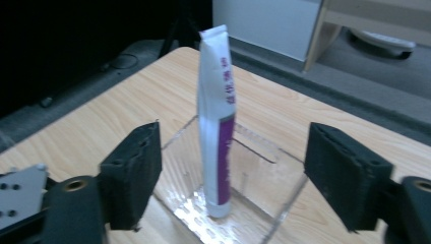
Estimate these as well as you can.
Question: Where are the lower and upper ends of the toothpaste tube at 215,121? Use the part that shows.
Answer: 217,217 and 213,26

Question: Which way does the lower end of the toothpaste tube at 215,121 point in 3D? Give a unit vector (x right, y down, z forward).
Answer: (0.02, 0.86, 0.51)

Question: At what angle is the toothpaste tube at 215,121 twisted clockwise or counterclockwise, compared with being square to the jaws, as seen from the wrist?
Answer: counterclockwise by 1 degree

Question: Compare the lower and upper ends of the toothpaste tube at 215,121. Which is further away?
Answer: the lower end

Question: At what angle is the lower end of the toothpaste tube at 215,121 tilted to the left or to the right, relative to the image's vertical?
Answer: to the right by 1 degree

